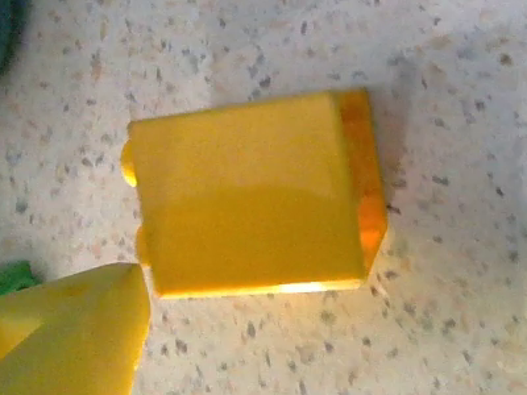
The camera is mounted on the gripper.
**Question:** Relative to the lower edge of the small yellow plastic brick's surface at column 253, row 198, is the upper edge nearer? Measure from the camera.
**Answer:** Yes

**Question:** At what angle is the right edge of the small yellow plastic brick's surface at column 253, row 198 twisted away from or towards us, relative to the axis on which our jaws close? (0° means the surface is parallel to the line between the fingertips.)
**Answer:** Towards by 11°

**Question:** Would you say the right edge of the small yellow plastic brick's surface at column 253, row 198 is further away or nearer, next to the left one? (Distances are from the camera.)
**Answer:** Nearer

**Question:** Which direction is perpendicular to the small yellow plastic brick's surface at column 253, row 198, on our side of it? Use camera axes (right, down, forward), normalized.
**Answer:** x=-0.34, y=0.20, z=-0.92

